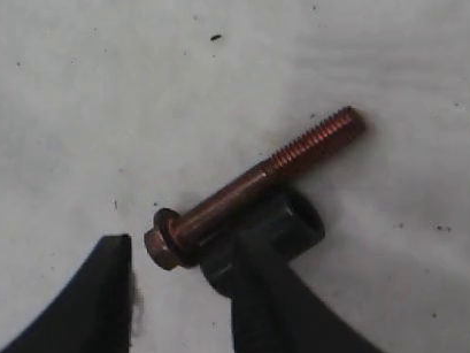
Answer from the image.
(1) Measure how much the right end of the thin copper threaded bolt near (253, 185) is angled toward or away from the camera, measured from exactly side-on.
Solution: 19 degrees toward.
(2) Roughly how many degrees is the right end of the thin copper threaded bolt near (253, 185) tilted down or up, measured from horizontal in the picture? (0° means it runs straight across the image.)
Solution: 33 degrees up.
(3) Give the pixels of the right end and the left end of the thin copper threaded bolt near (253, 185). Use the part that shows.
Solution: (360, 115) and (149, 253)
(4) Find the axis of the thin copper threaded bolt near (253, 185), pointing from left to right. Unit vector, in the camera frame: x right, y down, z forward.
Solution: x=0.78, y=-0.53, z=-0.34
